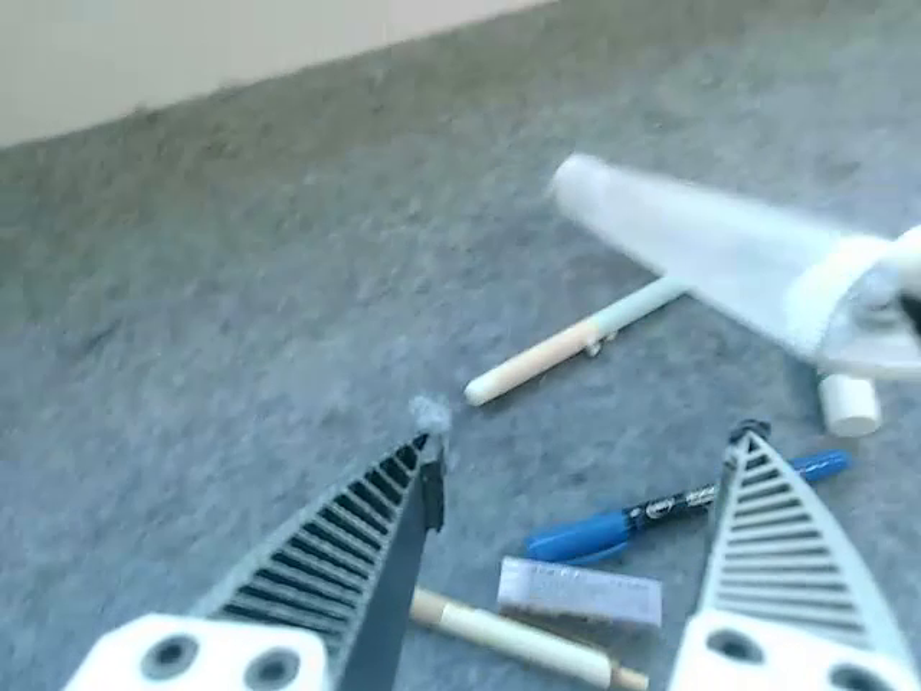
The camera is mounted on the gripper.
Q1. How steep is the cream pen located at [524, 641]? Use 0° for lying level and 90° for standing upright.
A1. 1 degree.

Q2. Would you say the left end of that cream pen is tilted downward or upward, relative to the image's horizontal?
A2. Up.

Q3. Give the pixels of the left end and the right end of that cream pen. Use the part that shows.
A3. [411, 604] and [646, 682]

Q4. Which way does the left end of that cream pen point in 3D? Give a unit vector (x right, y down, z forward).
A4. x=-0.95, y=-0.22, z=0.21

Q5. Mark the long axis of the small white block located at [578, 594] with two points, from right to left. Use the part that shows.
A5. [662, 607] and [498, 582]

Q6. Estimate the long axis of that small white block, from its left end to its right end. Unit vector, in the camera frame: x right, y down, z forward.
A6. x=0.98, y=0.09, z=-0.16

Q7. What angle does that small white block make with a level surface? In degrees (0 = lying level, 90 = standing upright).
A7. 2 degrees.

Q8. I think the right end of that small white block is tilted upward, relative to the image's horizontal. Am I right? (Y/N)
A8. N

